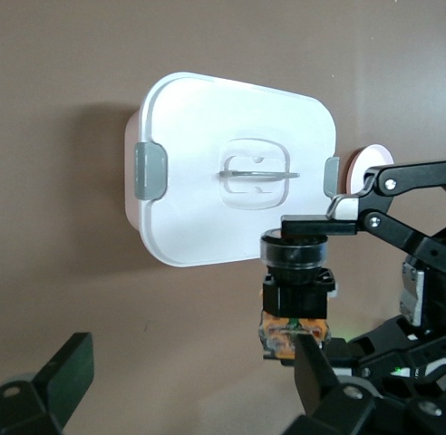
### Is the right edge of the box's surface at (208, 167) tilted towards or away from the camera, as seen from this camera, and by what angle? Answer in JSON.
{"direction": "away", "degrees": 32}

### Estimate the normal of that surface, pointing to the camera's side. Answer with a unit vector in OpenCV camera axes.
[0.56, 0.11, -0.82]

